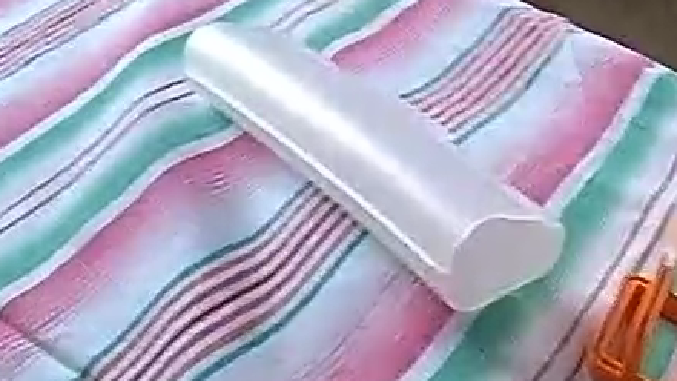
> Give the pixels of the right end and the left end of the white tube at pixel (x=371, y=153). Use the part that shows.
(x=535, y=294) and (x=193, y=31)
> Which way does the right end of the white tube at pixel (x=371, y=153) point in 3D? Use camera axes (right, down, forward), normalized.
x=0.60, y=0.47, z=-0.65
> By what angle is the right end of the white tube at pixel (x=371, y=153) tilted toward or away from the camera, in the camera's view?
toward the camera by 42 deg
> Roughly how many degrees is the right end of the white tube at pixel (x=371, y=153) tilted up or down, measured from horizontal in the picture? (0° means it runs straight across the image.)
down by 38 deg
